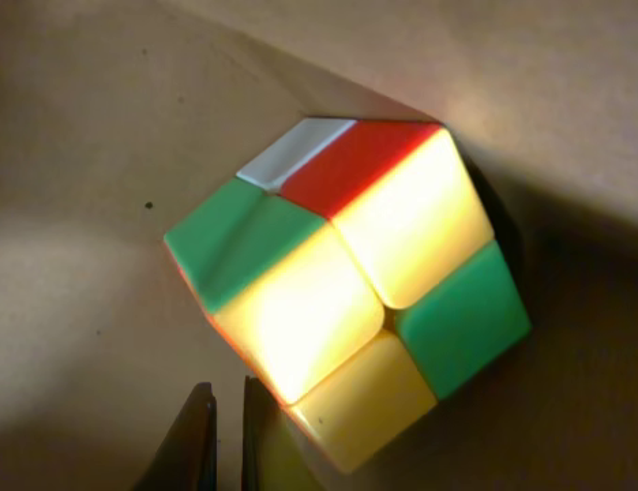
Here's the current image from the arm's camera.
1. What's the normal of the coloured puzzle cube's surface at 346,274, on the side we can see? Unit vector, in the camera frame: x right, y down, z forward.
x=0.45, y=0.28, z=-0.85
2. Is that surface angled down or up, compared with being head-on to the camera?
Down.
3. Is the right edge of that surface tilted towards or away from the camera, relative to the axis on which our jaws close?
Away.
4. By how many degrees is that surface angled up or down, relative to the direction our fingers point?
Up by 8°.
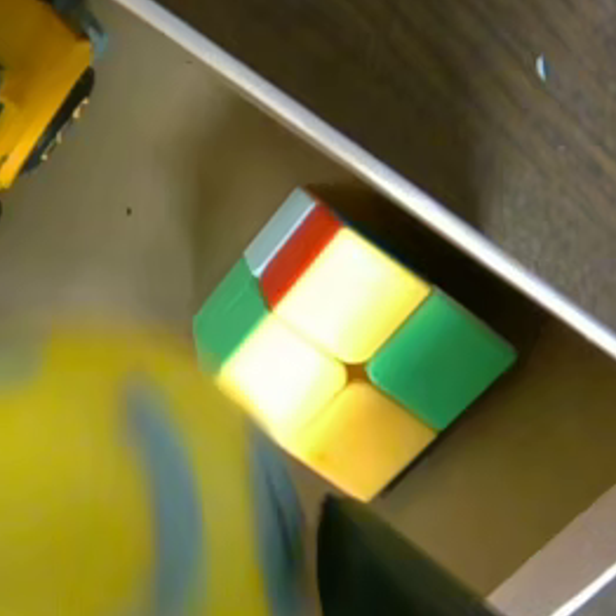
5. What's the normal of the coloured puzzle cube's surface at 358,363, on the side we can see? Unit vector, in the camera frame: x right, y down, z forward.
x=0.15, y=0.32, z=-0.93
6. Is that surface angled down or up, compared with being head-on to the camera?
Down.
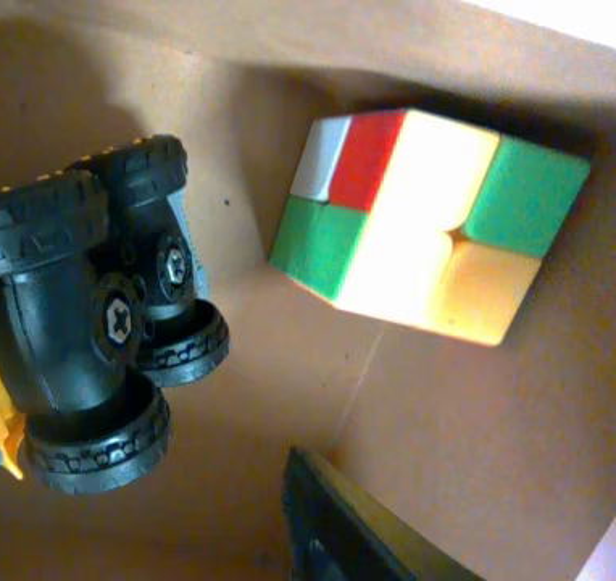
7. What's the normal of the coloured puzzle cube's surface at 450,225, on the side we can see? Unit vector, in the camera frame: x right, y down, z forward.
x=0.37, y=0.28, z=-0.89
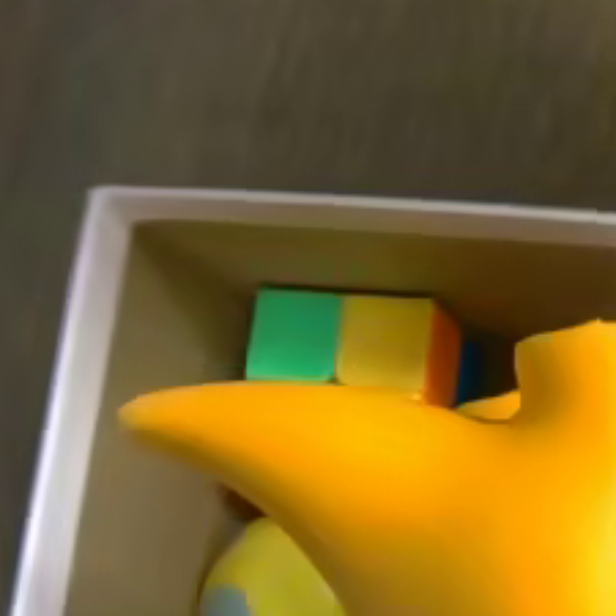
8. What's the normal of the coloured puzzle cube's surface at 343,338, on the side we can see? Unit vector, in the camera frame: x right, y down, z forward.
x=-0.40, y=-0.27, z=-0.88
